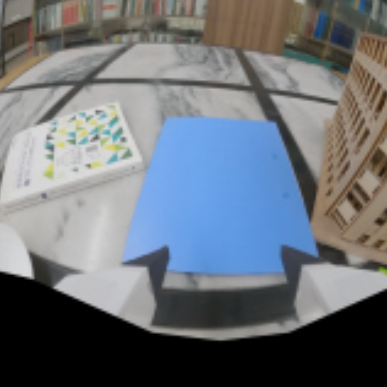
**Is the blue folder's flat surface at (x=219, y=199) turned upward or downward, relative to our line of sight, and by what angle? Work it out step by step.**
Normal (right, down, forward): (0.03, -0.63, -0.78)
Result: 38 degrees up.

